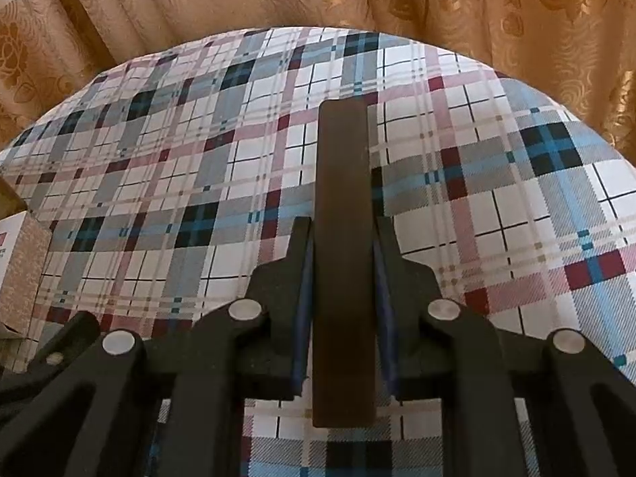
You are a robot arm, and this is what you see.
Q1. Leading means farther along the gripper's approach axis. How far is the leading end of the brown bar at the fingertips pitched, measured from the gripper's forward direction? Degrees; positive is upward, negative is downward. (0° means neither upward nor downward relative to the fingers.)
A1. 44

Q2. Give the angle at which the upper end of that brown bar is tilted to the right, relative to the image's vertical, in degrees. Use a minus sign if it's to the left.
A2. -1

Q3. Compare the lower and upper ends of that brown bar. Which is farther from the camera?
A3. the upper end

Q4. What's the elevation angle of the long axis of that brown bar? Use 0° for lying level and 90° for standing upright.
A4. 13 degrees

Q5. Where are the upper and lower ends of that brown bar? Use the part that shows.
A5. [341, 98] and [346, 428]

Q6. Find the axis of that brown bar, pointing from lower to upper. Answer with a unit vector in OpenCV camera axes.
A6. [0.01, -0.96, 0.27]

